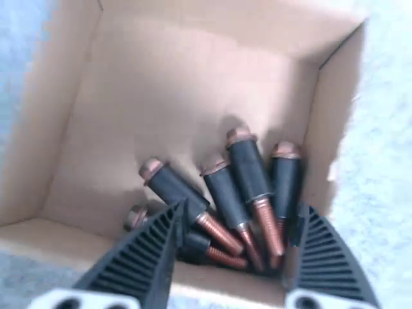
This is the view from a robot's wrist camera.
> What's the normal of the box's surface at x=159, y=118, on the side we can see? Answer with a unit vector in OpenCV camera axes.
x=0.04, y=-0.10, z=-0.99
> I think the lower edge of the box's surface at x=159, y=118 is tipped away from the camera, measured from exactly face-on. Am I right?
No
